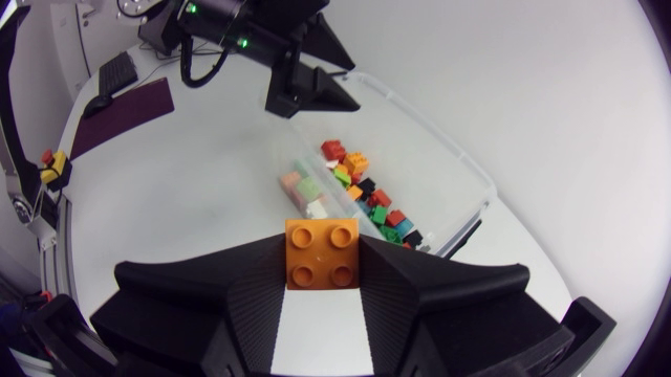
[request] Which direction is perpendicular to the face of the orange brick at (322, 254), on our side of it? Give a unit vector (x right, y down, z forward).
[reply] x=0.06, y=-0.25, z=-0.96
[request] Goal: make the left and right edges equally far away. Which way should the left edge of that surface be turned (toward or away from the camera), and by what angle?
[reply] Turn it away from the camera by 1°
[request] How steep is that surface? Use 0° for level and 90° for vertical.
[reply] 24°
